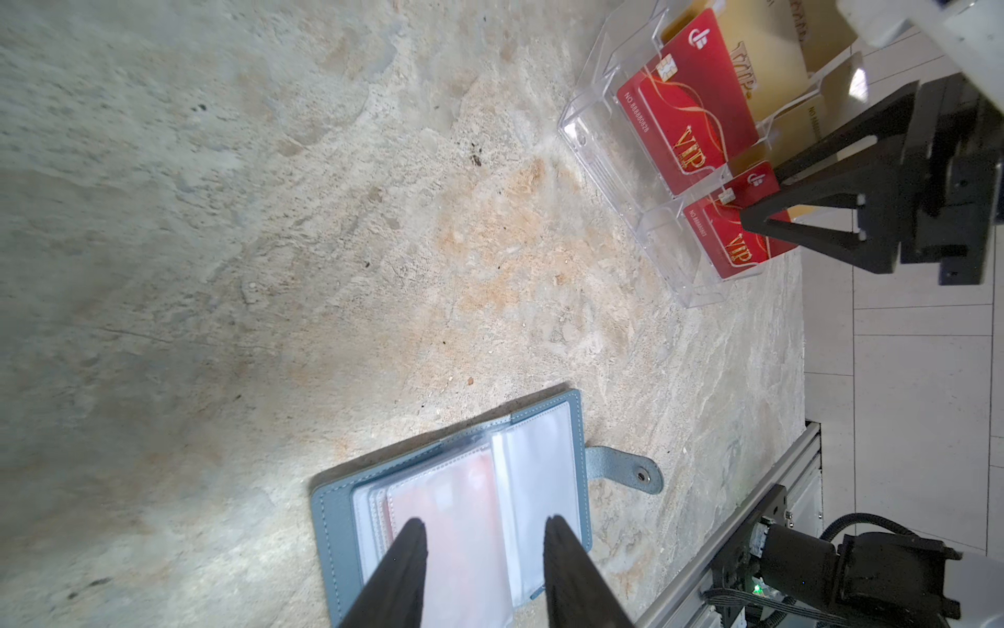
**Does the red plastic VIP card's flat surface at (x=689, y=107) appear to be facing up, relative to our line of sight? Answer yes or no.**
no

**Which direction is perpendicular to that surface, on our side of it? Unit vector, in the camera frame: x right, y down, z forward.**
x=-0.07, y=0.70, z=-0.71

